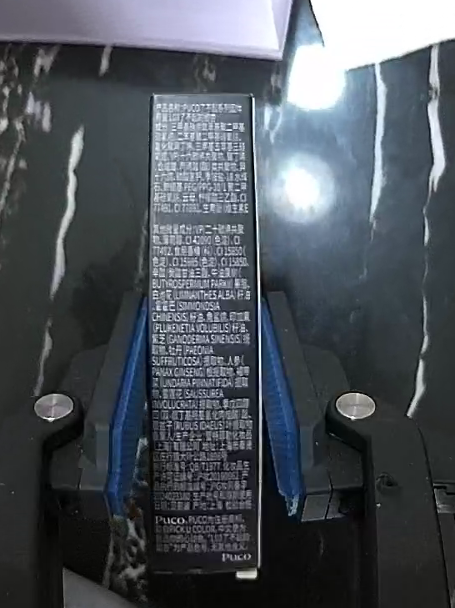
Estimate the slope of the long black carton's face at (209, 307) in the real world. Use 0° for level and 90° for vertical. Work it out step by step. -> Normal (right, down, forward): x=0.05, y=-0.05, z=-1.00
Up: x=-0.17, y=-0.03, z=-0.99
Result: 12°
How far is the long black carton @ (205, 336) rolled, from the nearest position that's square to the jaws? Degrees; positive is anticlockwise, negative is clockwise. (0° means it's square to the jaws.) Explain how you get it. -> Ends: upper (203, 94); lower (207, 575)
Axis, lower to upper (right, down, forward): x=-0.02, y=-1.00, z=0.05
Fingers: x=-0.04, y=-0.49, z=0.87
Result: 1
